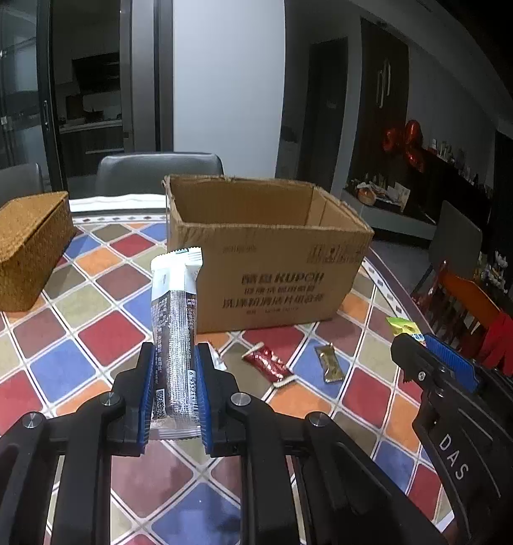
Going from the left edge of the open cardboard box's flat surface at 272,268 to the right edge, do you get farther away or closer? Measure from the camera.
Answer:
farther away
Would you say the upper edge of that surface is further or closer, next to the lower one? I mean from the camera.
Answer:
closer
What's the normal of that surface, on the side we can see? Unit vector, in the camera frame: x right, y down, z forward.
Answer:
x=0.30, y=0.63, z=-0.72
